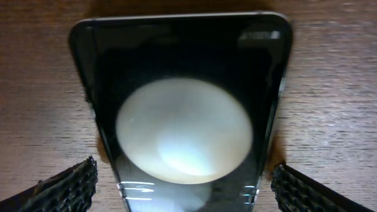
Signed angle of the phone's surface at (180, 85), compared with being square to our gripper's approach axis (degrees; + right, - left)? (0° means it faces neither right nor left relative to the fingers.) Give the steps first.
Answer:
Normal (right, down, forward): x=-0.08, y=0.37, z=-0.93
Fingers: x=0.01, y=-0.44, z=0.90
Result: -4
